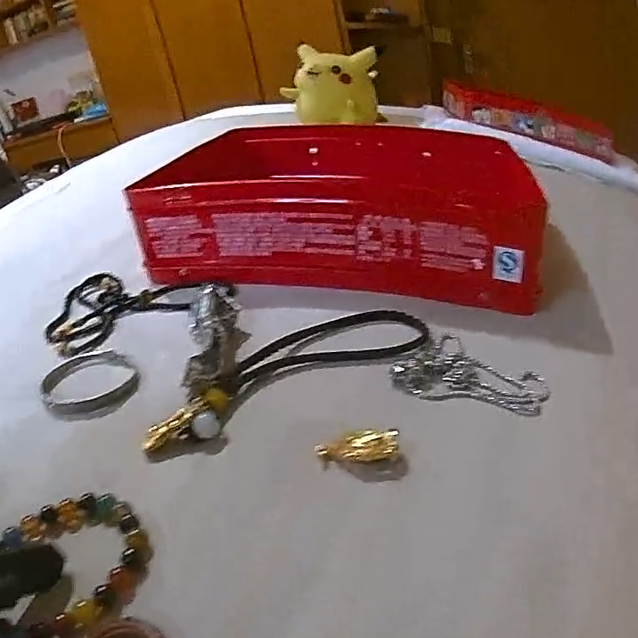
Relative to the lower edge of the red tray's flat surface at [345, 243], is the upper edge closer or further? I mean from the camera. Closer
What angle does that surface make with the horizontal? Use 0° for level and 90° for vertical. 88 deg
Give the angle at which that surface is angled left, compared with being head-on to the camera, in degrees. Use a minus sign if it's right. 10
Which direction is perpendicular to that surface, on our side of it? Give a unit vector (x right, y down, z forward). (-0.21, 0.45, -0.87)
